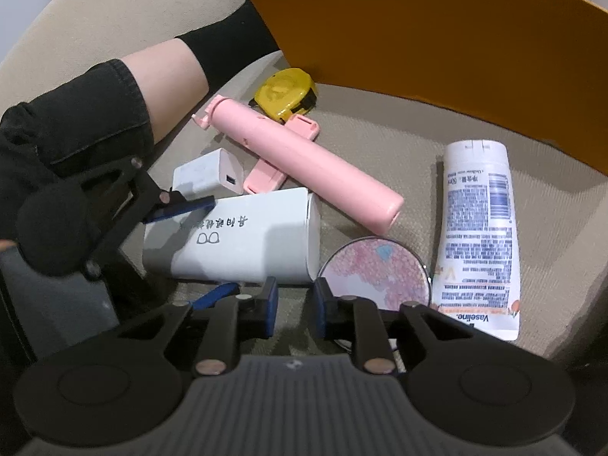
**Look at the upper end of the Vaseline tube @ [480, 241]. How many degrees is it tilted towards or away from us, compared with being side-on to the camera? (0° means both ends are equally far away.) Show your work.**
Ends: upper [472, 139]; lower [474, 342]
Axis, lower to upper (right, down, forward): x=0.05, y=-0.99, z=0.11
Result: away by 4 deg

